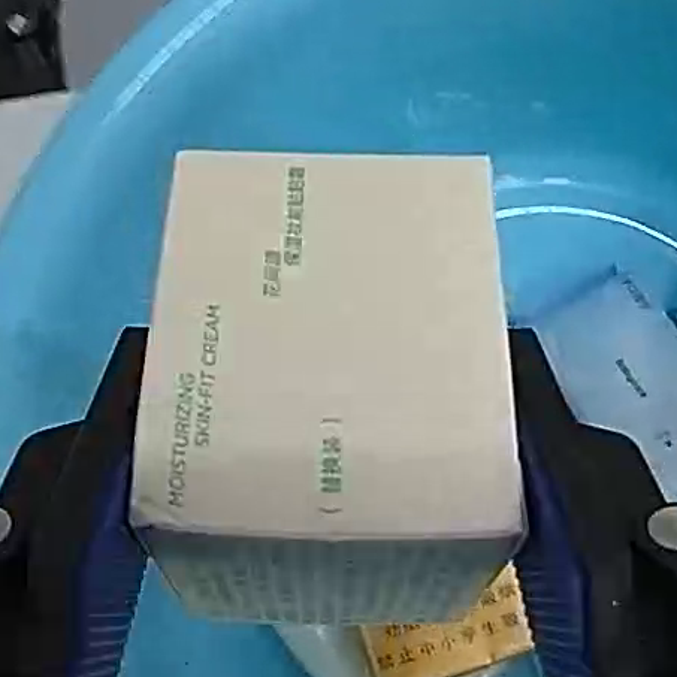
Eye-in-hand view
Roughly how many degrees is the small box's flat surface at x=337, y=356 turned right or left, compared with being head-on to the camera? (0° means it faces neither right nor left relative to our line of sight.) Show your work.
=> Normal (right, down, forward): (0.03, -0.43, -0.90)
Result: right by 2 deg
